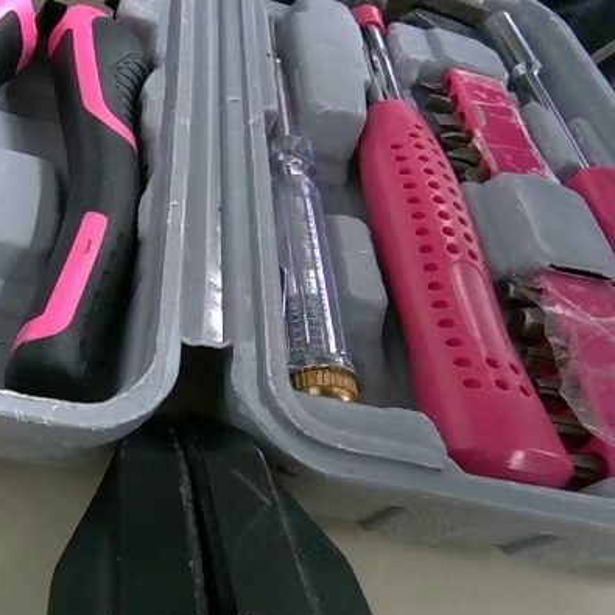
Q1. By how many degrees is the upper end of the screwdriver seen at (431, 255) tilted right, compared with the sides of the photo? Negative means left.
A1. -18

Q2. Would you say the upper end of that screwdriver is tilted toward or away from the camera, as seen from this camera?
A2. away

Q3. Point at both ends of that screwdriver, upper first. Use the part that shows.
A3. (352, 10) and (506, 496)

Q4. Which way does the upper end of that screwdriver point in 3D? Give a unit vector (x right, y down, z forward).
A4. (-0.11, -0.74, 0.66)

